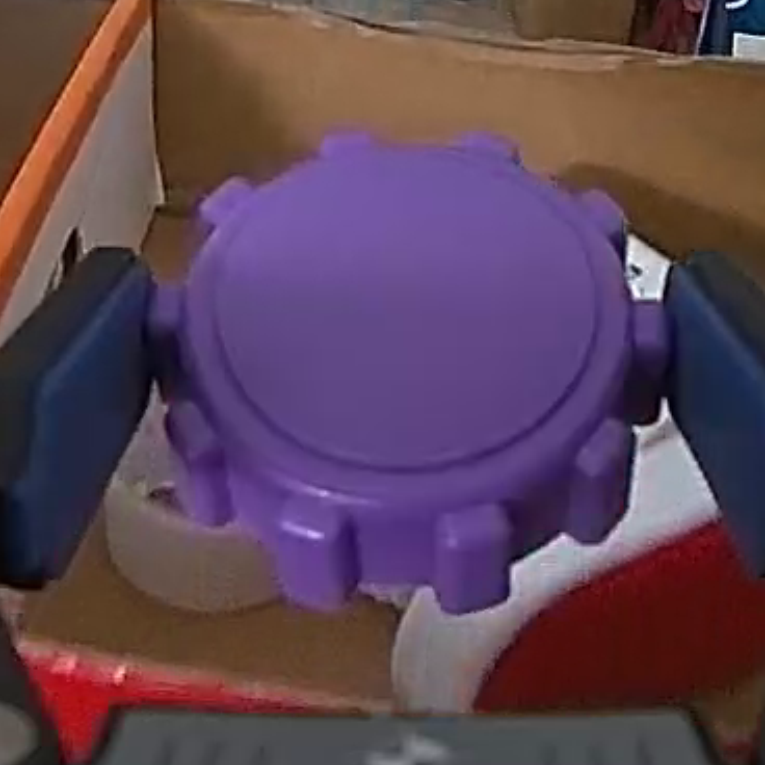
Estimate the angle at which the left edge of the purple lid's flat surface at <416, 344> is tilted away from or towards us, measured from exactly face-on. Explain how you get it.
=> Normal (right, down, forward): (-0.06, -0.57, -0.82)
Result: 3° away.
